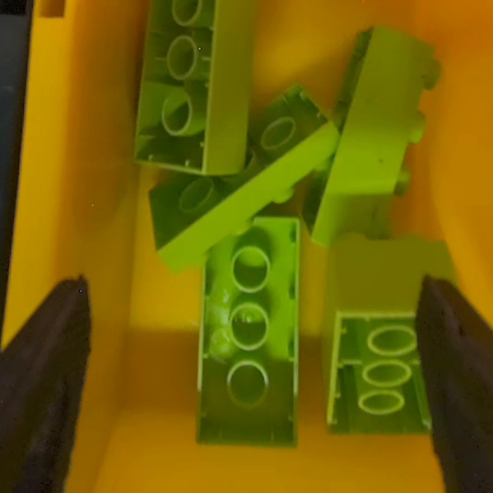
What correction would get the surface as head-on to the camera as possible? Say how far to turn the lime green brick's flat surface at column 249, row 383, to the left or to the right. Turn it right by 1 deg
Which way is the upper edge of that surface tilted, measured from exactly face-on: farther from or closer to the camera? Closer
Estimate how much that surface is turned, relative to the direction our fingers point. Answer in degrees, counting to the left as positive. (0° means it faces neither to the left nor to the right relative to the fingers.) 2
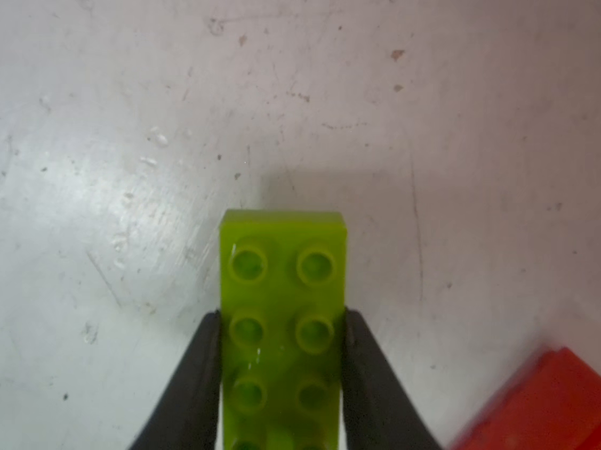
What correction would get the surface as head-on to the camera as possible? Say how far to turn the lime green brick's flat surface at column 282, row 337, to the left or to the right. Turn it right by 4 deg
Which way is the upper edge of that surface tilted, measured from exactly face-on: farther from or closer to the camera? Closer
